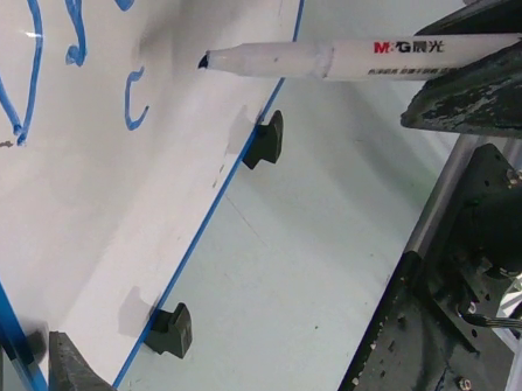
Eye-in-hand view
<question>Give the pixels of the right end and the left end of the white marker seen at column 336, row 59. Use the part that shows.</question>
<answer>column 515, row 54 and column 199, row 62</answer>
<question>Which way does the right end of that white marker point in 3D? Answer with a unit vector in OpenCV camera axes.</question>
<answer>(0.98, 0.07, 0.20)</answer>
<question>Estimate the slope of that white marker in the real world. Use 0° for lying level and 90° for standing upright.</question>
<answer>33 deg.</answer>
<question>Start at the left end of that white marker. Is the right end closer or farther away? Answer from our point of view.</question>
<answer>Farther away.</answer>
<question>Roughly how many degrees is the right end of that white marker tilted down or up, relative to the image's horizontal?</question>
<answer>1 deg up.</answer>
